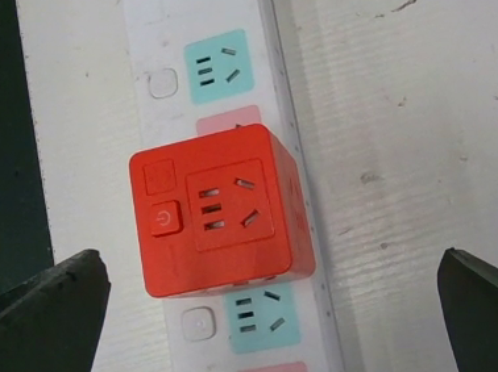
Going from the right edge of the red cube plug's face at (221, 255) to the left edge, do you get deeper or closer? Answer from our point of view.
Deeper
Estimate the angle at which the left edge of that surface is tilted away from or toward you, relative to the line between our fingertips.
Away by 12 deg
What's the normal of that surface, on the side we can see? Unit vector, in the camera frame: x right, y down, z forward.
(-0.26, -0.18, -0.95)
